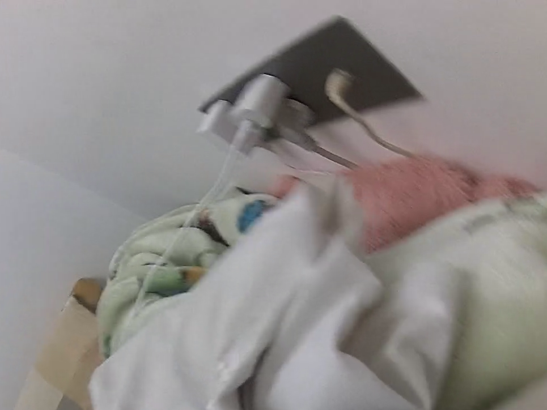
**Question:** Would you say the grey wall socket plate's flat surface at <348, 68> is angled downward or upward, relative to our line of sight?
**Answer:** Down

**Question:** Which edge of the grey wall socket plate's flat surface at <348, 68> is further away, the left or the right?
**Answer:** Left

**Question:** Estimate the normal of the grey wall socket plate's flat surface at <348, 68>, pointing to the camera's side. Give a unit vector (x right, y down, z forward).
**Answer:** x=-0.41, y=0.83, z=-0.38

